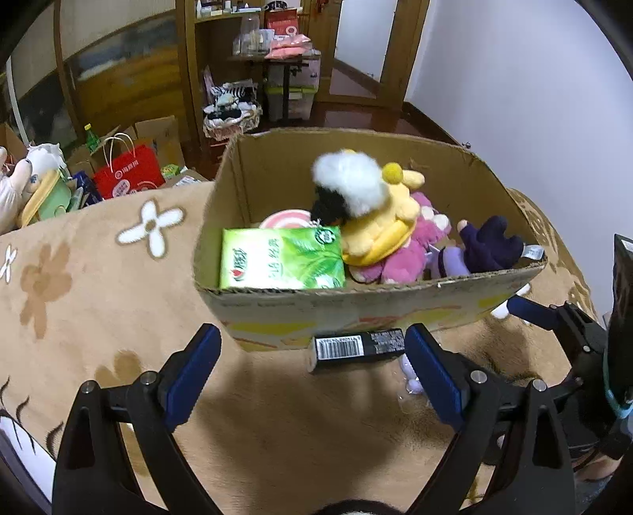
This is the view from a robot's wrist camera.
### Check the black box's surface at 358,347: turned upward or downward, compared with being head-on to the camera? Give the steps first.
Normal (right, down, forward): (0.14, -0.55, -0.82)
Result: Up.

